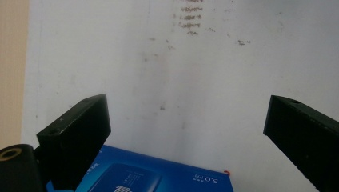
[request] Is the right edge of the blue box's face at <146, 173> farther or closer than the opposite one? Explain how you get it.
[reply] Normal (right, down, forward): x=0.17, y=-0.98, z=-0.10
Result: farther
